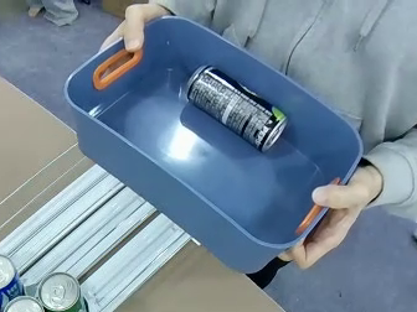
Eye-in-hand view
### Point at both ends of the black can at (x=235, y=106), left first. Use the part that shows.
(x=191, y=77) and (x=278, y=137)

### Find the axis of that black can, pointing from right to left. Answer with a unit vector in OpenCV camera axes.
(-0.77, -0.58, 0.25)

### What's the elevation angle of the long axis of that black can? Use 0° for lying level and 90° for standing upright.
1°

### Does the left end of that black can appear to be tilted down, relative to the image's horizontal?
nope

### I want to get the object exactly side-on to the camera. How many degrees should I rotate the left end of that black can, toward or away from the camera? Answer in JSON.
{"turn": "toward", "degrees": 15}

